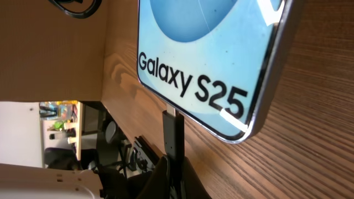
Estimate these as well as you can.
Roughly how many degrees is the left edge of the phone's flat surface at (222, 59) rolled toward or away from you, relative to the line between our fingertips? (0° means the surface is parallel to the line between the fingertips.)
away by 52 degrees

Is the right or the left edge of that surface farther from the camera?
left

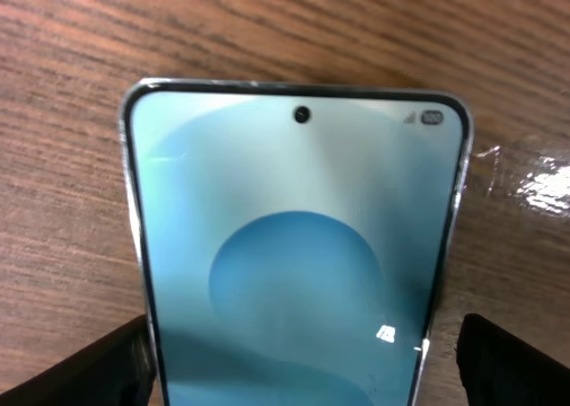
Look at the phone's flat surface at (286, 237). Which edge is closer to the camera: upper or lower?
upper

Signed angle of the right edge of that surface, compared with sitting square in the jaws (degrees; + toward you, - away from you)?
-4

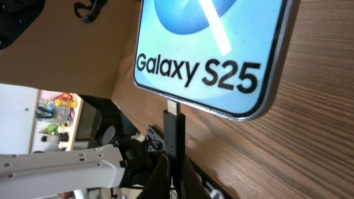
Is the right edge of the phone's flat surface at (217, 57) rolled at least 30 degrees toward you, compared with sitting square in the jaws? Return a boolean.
true

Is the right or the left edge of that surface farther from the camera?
left

